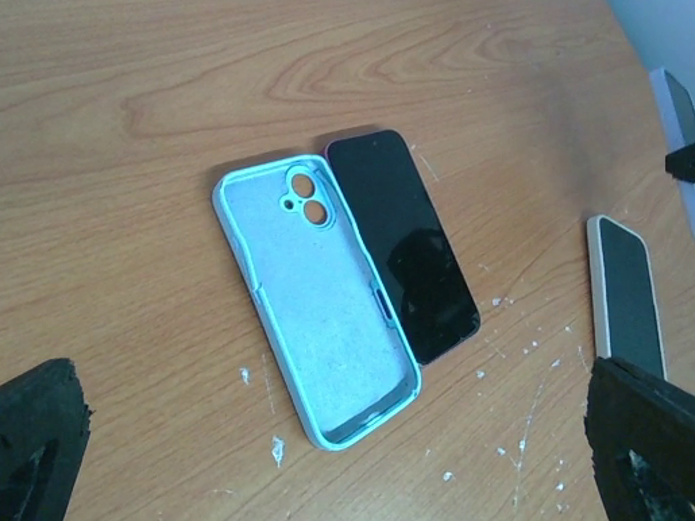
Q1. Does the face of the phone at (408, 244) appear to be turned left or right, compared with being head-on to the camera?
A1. Right.

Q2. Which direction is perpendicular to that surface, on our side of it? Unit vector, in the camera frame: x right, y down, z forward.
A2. (0.55, -0.24, -0.80)

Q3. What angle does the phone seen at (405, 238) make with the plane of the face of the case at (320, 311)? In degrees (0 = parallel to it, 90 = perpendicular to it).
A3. 1 degree.

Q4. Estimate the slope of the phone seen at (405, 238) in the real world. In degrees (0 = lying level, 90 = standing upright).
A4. 1 degree.

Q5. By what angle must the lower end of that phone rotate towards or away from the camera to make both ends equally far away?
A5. Turn it away from the camera by 1 degree.

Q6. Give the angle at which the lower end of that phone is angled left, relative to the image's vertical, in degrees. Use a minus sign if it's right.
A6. -23

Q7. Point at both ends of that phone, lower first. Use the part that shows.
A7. (454, 352) and (359, 129)

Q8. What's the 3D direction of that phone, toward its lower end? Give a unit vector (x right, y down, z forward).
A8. (0.38, 0.93, -0.02)

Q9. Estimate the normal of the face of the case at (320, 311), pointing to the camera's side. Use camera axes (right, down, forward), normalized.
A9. (0.54, -0.26, -0.80)

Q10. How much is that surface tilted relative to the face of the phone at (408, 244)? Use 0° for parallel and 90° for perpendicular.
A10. 1 degree.

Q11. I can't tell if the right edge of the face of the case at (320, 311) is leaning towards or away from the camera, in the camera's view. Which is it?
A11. Away.

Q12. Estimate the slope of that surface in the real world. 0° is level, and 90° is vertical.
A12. 1 degree.

